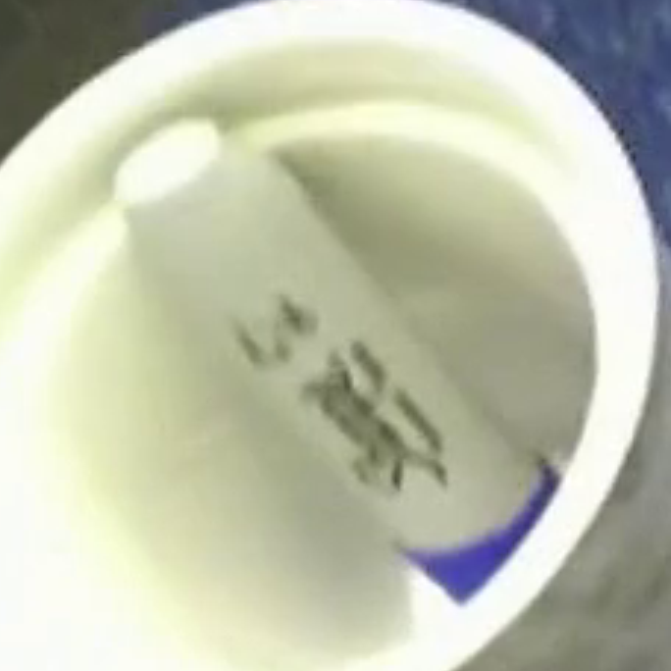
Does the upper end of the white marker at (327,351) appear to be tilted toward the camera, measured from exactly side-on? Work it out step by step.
Ends: upper (140,144); lower (518,560)
Axis, lower to upper (right, down, forward): (-0.63, -0.72, -0.29)
Result: Yes.

